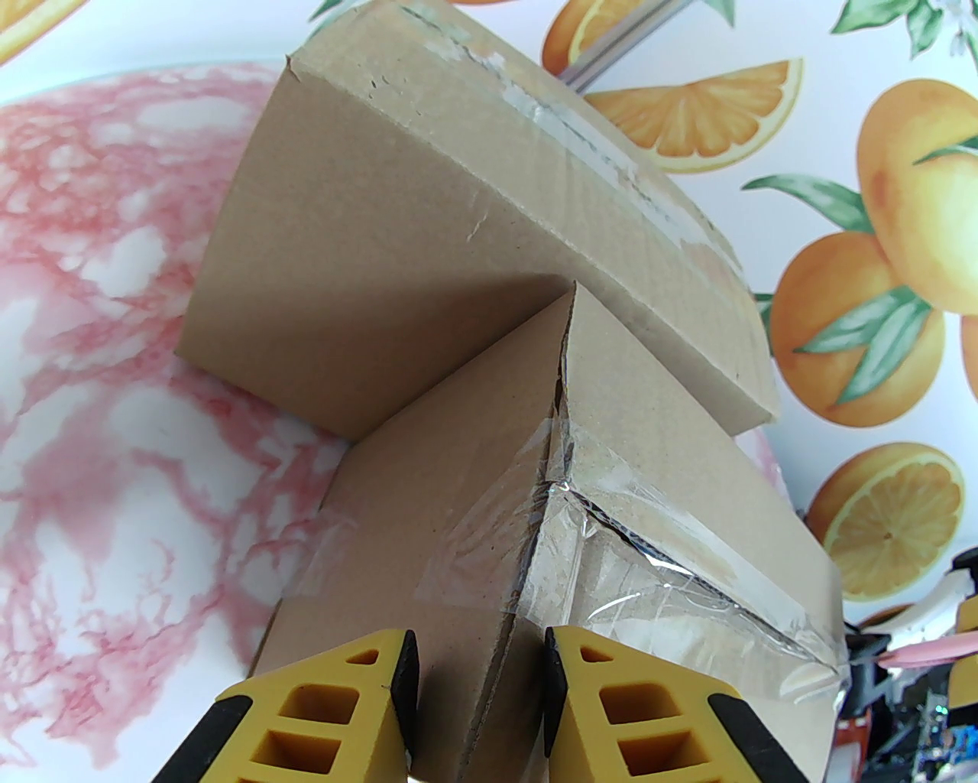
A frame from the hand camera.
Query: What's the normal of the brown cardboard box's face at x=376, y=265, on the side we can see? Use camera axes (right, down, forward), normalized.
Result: x=-0.09, y=0.81, z=-0.57
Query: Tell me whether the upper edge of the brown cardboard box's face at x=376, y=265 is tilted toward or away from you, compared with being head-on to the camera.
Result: Toward
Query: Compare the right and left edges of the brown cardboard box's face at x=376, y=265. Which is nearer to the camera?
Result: Right
